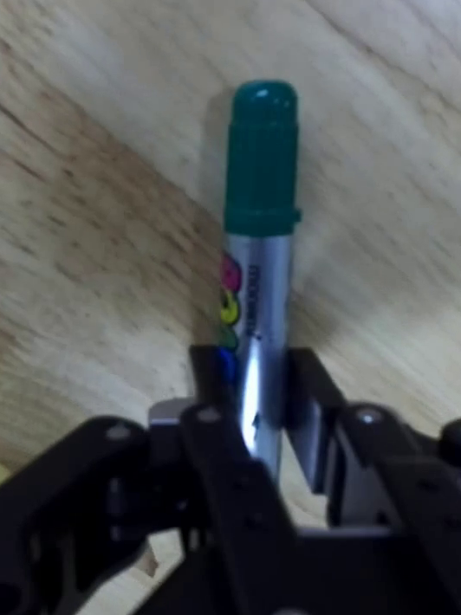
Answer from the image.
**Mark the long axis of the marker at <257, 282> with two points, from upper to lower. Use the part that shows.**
<264, 80> and <251, 476>

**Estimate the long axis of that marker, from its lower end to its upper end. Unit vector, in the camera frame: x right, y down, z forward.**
x=0.02, y=-0.97, z=-0.26

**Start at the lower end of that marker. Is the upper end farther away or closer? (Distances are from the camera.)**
Closer.

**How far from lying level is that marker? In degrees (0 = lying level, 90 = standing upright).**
6°.

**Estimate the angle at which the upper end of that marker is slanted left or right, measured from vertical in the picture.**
Right by 2°.

